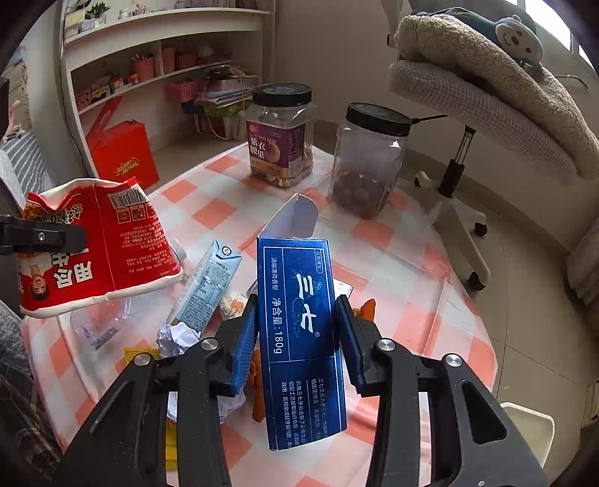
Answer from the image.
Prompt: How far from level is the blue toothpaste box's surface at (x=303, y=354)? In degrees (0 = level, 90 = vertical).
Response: 19 degrees

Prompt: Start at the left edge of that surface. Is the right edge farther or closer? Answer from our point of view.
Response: farther

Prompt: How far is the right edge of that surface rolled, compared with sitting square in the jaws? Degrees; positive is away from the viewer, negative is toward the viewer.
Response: 12

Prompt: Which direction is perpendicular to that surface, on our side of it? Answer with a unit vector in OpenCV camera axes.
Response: (0.21, -0.41, -0.89)

